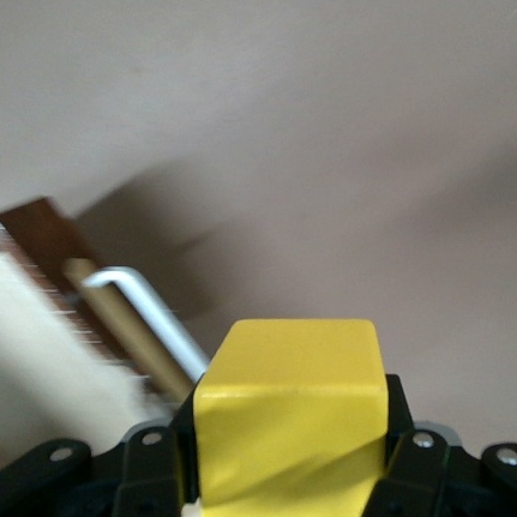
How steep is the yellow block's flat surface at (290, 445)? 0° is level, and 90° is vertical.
8°

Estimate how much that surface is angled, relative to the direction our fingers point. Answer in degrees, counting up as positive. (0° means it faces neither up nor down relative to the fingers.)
-3

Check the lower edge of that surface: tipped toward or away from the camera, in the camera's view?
away

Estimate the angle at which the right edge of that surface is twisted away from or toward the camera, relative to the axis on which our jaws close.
1° toward

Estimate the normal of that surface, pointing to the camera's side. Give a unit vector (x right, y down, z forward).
(-0.17, 0.22, -0.96)

